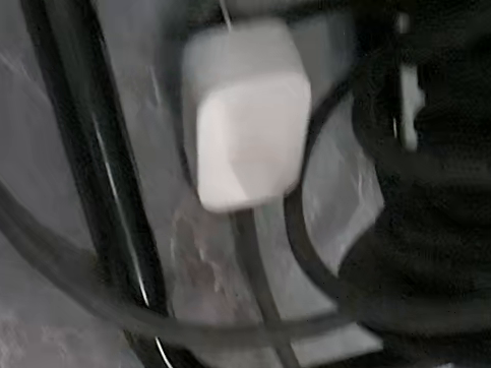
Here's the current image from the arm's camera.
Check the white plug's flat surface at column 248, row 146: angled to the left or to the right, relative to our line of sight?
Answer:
right
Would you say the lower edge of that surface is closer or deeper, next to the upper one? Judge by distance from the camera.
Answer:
deeper
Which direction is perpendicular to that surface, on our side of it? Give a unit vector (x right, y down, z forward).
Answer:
[0.23, 0.68, -0.70]
